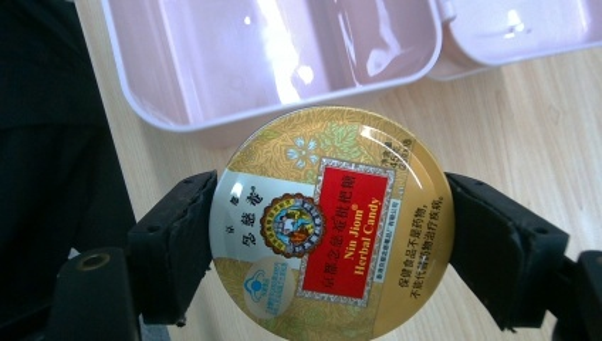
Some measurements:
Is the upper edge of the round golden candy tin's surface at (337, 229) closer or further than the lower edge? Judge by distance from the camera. closer
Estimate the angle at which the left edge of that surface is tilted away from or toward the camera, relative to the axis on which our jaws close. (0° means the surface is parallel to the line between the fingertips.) 0 deg
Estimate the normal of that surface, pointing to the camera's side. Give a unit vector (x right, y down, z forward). (0.01, 0.10, -1.00)
